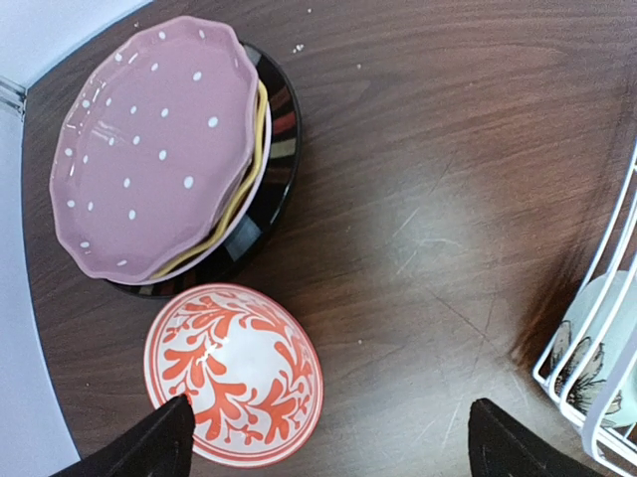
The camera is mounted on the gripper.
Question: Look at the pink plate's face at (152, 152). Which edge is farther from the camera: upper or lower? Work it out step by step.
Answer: Normal (right, down, forward): (-0.23, -0.10, -0.97)
Result: The upper edge

